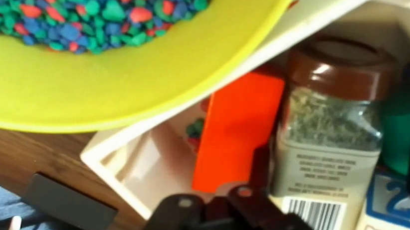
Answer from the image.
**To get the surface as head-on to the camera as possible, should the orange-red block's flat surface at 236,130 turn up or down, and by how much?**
turn it up by 27 degrees

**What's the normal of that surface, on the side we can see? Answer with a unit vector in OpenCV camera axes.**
x=-0.18, y=0.41, z=-0.89

